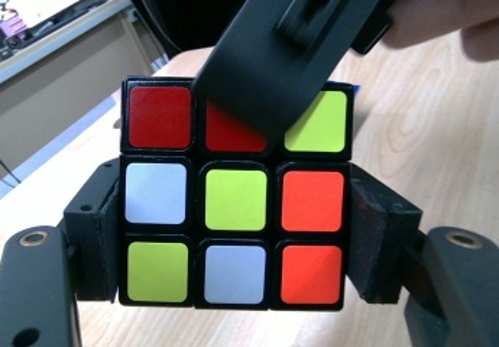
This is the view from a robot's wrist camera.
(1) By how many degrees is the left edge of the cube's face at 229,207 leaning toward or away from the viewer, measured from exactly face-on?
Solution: 6° toward the viewer
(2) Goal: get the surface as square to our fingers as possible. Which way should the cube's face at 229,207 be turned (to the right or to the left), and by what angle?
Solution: turn it 1° to the right
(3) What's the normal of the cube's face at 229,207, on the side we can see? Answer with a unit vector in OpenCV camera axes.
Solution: x=0.17, y=0.07, z=-0.98
